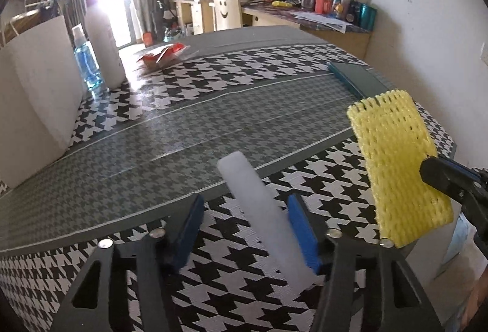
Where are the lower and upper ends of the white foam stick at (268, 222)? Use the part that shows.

(308, 288) and (230, 153)

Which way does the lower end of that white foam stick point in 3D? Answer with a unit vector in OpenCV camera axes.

[0.45, 0.78, -0.43]

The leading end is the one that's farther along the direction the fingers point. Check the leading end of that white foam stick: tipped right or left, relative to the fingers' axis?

left

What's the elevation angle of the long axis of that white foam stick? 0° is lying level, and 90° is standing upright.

5°

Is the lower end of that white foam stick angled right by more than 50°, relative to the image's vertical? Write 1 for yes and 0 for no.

0

